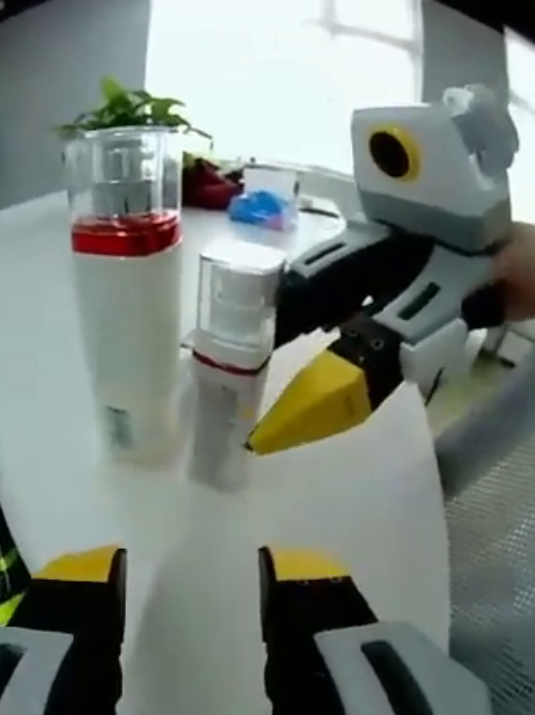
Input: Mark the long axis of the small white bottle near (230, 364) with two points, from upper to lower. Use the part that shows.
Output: (242, 241) and (214, 488)
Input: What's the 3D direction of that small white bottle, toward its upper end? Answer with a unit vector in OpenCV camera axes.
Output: x=0.16, y=-0.86, z=-0.48
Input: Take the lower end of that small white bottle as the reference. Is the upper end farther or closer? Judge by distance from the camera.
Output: Closer
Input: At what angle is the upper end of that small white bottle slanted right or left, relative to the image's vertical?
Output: 6 deg right
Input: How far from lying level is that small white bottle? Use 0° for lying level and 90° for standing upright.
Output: 86 deg
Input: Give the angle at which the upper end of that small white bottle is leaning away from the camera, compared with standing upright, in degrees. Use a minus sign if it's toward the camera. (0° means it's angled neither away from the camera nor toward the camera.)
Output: 4
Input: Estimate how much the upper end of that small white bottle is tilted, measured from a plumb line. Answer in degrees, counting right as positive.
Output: -1
